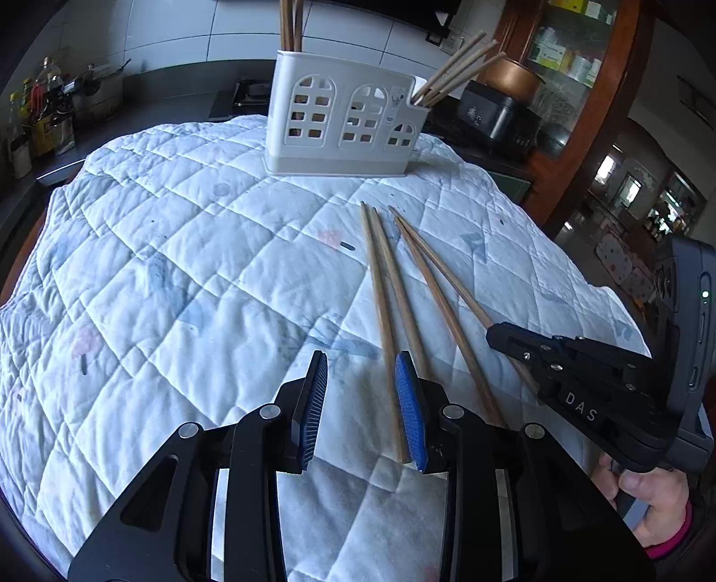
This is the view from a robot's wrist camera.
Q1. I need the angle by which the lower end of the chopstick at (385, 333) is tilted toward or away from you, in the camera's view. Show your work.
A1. Ends: lower (403, 464); upper (364, 202)
Axis, upper to lower (right, down, forward): (0.07, 0.77, -0.63)
Result: Toward me by 39 degrees.

